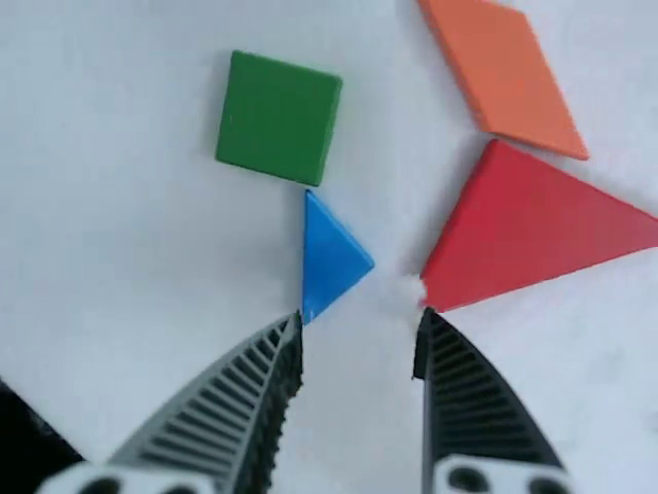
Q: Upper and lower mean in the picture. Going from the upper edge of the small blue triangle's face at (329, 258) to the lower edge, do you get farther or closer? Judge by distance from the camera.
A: farther
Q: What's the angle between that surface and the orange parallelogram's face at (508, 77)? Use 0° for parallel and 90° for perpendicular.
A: 3 degrees
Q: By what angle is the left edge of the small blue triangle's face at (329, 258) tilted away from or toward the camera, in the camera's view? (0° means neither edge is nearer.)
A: 5 degrees away from the camera
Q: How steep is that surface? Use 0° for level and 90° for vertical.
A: 3 degrees
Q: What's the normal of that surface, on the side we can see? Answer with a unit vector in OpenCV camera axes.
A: [-0.09, 0.23, -0.97]
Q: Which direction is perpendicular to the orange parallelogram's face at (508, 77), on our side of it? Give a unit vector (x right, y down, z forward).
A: [-0.05, 0.19, -0.98]
